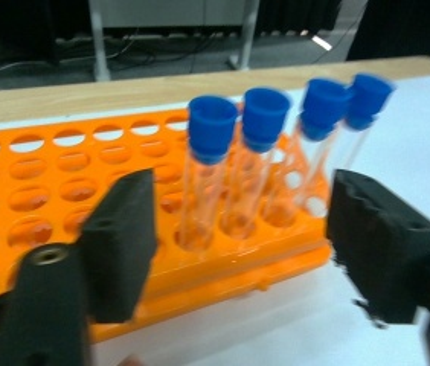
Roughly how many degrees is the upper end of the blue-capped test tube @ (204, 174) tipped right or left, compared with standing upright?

1° right

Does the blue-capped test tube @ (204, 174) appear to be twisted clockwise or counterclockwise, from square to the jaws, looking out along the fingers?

clockwise

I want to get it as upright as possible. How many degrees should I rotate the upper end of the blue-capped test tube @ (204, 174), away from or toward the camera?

turn it 8° away from the camera

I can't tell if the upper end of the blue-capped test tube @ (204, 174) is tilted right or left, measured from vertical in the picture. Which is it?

right

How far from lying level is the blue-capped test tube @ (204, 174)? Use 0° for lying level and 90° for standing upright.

82°

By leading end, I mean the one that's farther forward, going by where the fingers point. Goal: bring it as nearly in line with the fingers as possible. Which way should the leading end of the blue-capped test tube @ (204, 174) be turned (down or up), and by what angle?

turn it 58° up

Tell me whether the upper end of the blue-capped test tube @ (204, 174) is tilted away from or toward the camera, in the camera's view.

toward the camera

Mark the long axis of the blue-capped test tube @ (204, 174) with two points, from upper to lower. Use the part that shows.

(217, 96) and (192, 251)

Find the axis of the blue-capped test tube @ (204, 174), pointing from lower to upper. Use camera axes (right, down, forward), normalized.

(0.13, -0.63, -0.77)

